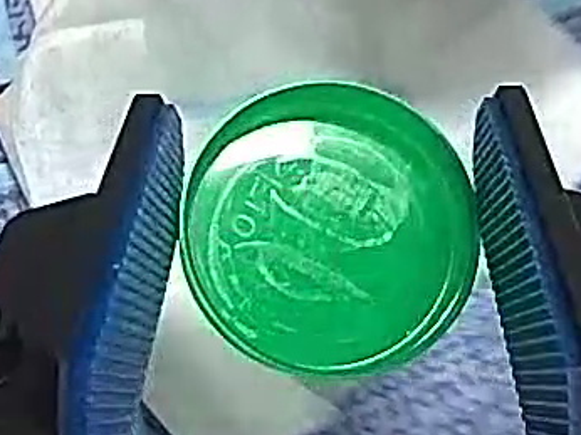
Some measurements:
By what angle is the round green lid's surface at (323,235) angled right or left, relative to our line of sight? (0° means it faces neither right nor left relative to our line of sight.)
Left by 2 degrees.
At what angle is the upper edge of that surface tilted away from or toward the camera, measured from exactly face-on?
Toward the camera by 2 degrees.
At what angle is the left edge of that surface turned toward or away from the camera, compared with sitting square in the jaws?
Away from the camera by 2 degrees.
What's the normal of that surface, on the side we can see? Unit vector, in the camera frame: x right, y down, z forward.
[-0.06, 0.02, -1.00]
